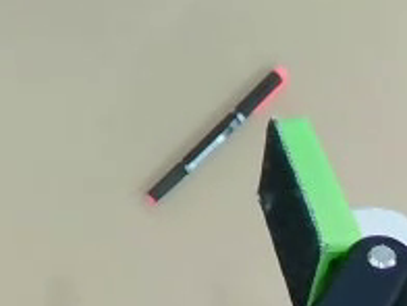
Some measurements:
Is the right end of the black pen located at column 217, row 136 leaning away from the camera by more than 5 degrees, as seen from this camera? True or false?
True
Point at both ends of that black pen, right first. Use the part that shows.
column 284, row 70 and column 148, row 201
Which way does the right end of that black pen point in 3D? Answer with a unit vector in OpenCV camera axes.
x=0.71, y=-0.68, z=0.21
